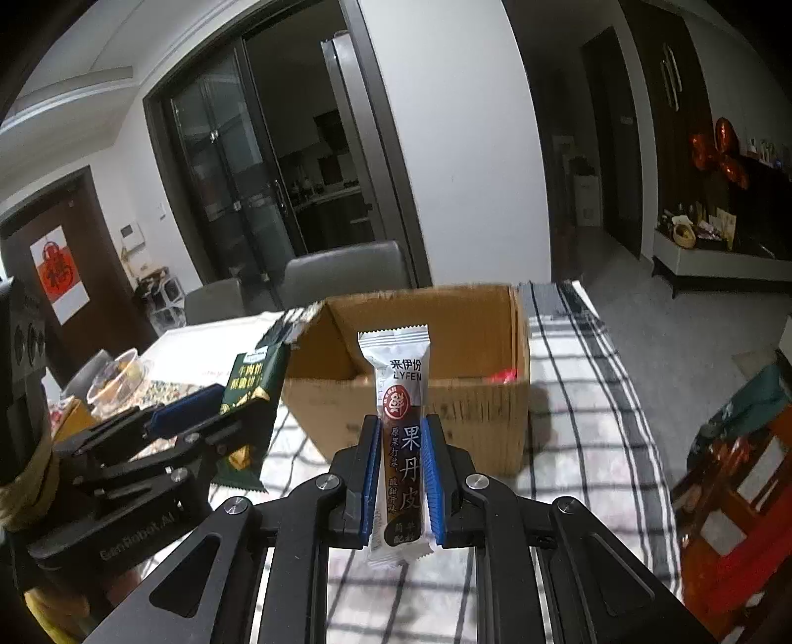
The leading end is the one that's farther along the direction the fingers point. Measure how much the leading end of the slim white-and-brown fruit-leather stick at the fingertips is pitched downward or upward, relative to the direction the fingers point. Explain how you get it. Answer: Ends: upper [399, 325]; lower [401, 564]
Axis, lower to upper (right, down, forward): (0.00, -0.90, 0.44)
Fingers: (0.01, -0.19, 0.98)
Result: 52° up.
